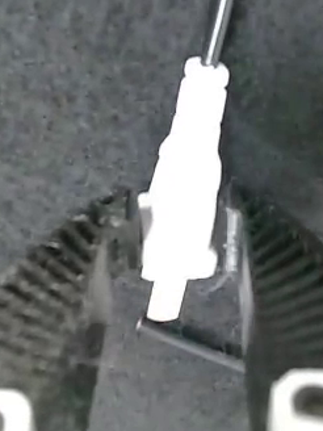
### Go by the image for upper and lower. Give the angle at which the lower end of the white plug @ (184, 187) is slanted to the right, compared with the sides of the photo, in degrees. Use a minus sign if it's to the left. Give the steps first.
Ends: lower (162, 322); upper (204, 59)
Result: -9

